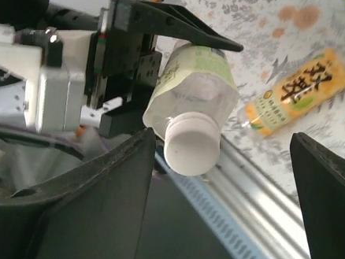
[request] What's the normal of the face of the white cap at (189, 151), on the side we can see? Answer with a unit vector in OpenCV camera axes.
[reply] (-0.05, 0.41, -0.91)
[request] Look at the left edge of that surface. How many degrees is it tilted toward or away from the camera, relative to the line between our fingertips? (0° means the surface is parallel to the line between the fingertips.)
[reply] toward the camera by 7 degrees
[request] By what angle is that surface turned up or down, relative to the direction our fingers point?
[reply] up by 31 degrees
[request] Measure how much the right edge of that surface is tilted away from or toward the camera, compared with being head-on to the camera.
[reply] 0 degrees
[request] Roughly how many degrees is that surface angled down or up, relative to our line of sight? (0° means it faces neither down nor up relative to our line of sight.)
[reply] down by 28 degrees
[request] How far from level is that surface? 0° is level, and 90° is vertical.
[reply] 56 degrees
